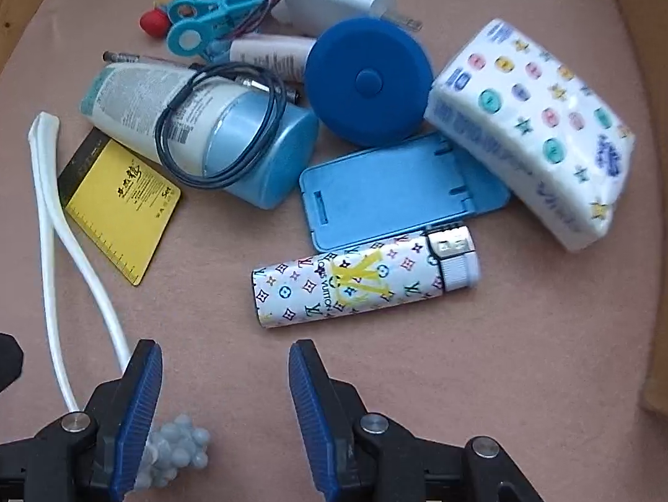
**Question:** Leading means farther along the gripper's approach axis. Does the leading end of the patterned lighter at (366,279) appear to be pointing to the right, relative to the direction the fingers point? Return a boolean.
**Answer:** False

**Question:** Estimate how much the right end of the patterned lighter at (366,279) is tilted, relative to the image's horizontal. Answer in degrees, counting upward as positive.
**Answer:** 12

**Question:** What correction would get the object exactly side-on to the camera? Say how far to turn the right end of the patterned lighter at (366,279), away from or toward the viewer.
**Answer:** Turn it away from the viewer by 4°.

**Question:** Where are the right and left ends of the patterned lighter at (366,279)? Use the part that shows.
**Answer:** (476,254) and (253,302)

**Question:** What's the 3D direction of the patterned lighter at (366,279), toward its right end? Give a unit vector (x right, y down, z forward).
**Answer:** x=0.97, y=-0.22, z=-0.13

